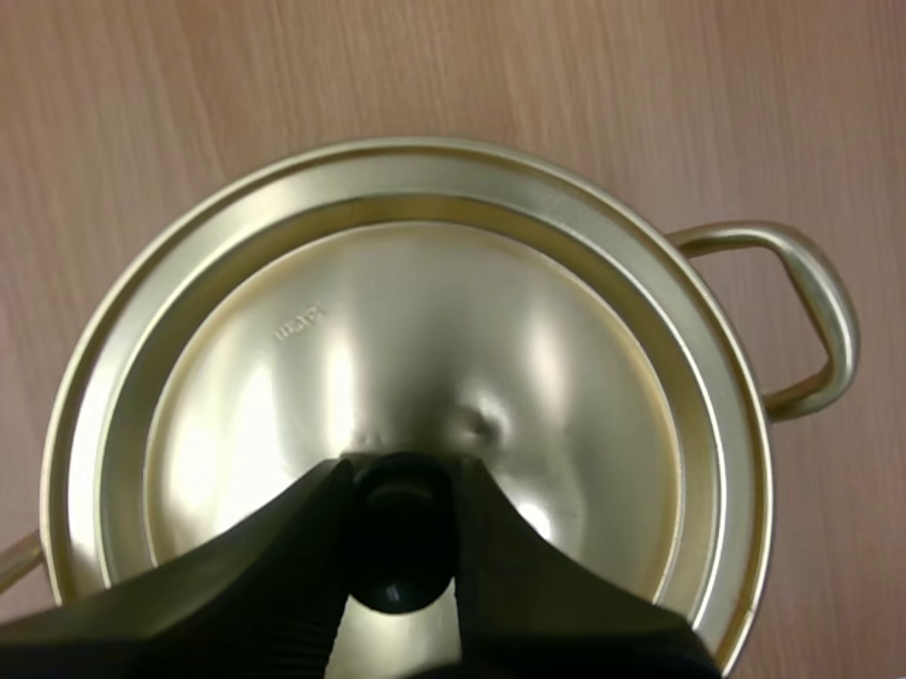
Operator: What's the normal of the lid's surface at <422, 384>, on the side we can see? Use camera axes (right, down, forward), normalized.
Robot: (0.01, 0.01, -1.00)
